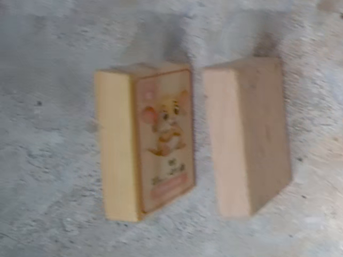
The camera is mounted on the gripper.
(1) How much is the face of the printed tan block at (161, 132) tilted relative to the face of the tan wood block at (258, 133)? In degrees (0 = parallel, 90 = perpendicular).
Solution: 5°
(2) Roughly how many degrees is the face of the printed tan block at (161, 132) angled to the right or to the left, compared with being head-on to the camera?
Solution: right by 48°
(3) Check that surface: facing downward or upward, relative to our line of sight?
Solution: down
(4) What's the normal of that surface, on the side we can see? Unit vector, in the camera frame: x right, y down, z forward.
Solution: x=0.74, y=0.15, z=-0.66
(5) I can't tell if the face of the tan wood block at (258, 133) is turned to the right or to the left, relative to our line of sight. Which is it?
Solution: right
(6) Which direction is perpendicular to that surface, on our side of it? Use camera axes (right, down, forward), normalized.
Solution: x=0.73, y=0.07, z=-0.68
